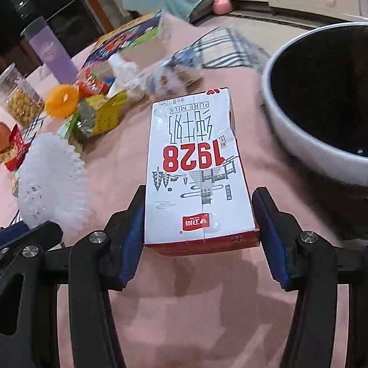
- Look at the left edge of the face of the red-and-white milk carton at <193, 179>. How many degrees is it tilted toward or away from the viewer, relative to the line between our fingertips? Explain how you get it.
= Normal (right, down, forward): x=-0.25, y=-0.42, z=-0.87
Line between the fingertips: x=1.00, y=0.01, z=-0.07
Result: 11° away
